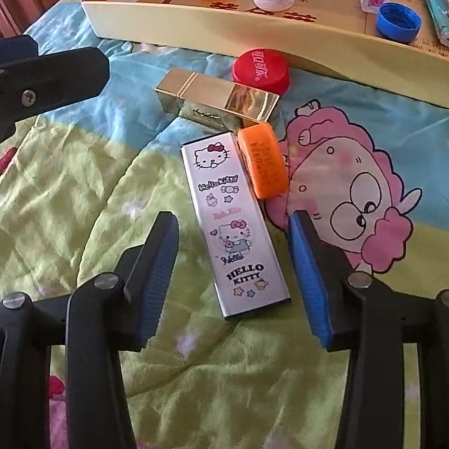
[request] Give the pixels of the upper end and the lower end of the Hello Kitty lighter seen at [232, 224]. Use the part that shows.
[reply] [207, 137] and [258, 310]
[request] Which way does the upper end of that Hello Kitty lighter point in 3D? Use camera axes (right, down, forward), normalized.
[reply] [-0.25, -0.90, 0.34]
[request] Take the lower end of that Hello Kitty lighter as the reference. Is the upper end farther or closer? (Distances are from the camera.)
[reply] Farther
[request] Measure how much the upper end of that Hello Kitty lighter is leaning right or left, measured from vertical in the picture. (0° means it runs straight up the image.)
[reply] 17 degrees left
